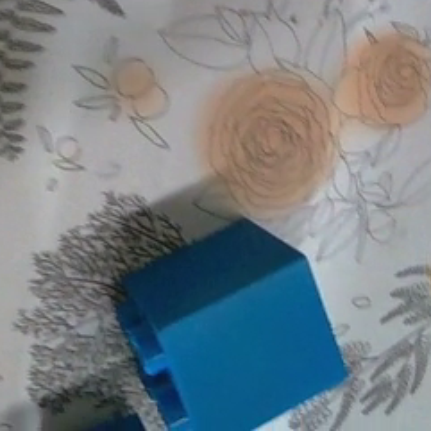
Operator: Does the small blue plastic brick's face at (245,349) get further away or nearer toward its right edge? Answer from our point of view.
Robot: further away
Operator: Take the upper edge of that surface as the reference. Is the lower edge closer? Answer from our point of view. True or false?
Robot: false
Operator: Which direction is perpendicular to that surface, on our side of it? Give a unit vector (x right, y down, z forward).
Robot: x=0.35, y=0.26, z=-0.90
